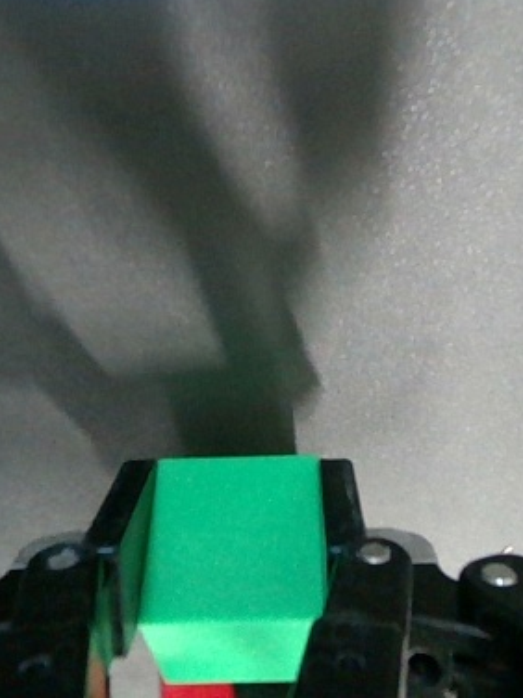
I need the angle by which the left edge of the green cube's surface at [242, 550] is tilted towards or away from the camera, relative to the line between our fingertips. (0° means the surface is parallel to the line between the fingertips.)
1° towards
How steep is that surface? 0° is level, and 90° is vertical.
89°
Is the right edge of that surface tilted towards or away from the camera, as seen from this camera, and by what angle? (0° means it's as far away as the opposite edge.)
3° towards
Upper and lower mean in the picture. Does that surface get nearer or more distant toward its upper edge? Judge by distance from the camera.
More distant
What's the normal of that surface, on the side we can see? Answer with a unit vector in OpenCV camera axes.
x=-0.03, y=-0.67, z=-0.74
